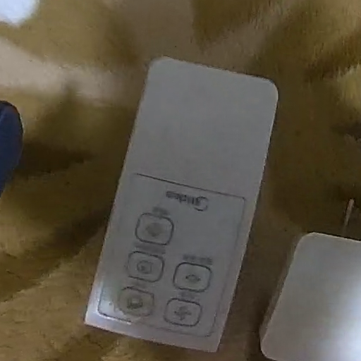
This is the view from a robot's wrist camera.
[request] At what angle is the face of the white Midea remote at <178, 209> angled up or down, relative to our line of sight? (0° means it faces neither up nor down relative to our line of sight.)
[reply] 6 degrees down
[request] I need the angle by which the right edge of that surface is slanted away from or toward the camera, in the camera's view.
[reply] 0 degrees
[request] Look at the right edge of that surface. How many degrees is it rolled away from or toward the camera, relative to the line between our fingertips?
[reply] 2 degrees away
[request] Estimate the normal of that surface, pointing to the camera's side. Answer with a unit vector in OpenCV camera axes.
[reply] (0.01, 0.03, -1.00)
